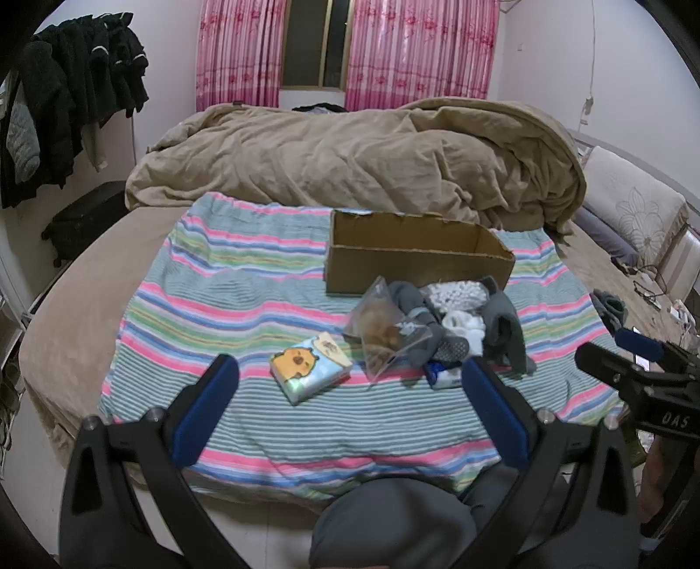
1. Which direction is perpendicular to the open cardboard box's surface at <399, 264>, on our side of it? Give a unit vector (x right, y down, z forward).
x=0.02, y=0.63, z=-0.77
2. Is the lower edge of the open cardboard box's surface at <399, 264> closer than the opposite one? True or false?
false
